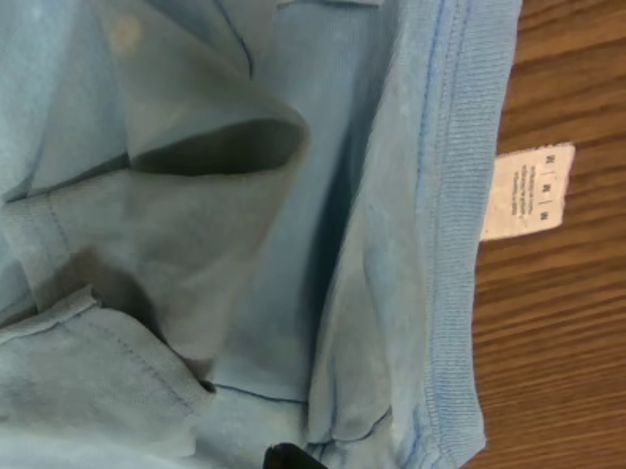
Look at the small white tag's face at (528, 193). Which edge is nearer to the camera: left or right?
left

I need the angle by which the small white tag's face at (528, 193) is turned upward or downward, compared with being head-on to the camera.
20° down

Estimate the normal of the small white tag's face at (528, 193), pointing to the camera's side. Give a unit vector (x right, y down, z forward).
x=0.28, y=0.33, z=-0.90

